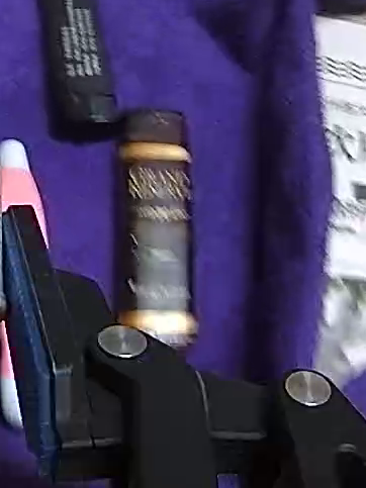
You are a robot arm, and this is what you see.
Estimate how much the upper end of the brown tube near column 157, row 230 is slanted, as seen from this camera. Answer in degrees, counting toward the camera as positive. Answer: -24
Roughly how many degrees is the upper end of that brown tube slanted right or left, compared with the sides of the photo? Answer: 0 degrees.
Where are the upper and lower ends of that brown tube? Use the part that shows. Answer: column 154, row 109 and column 153, row 350
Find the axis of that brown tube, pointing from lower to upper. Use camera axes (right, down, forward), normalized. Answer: [-0.03, -0.93, 0.38]
